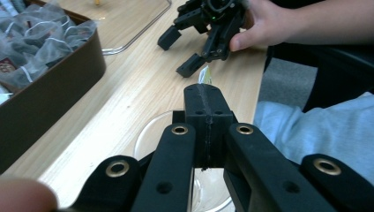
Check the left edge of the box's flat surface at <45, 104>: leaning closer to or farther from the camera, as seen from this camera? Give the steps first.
Normal (right, down, forward): (0.91, 0.39, -0.12)
Result: closer
